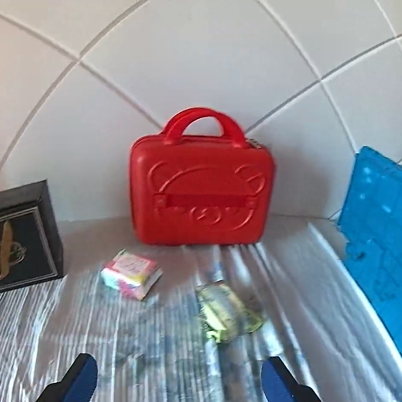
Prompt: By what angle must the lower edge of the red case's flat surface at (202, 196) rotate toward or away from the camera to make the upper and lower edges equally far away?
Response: Turn it toward the camera by 22°

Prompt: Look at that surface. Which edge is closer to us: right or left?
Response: The left edge

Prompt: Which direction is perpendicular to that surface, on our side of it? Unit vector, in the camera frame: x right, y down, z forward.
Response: (0.16, 0.39, -0.91)

